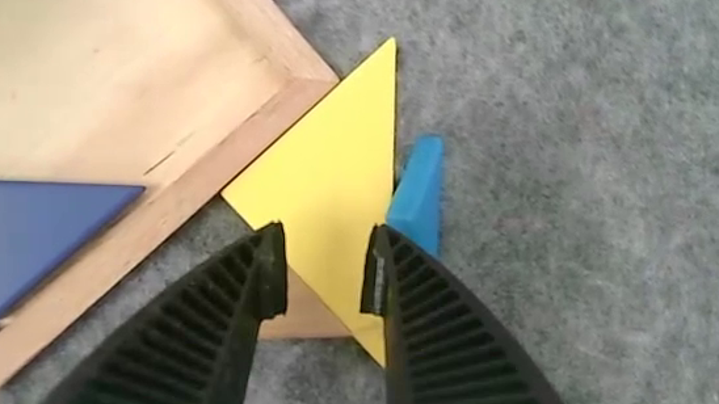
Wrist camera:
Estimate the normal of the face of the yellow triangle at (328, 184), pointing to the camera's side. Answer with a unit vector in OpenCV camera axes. [0.27, -0.02, -0.96]
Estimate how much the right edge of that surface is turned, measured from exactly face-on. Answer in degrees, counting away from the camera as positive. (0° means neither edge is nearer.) 13
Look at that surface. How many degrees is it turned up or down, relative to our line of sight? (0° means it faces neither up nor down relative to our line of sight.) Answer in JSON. {"direction": "up", "degrees": 3}
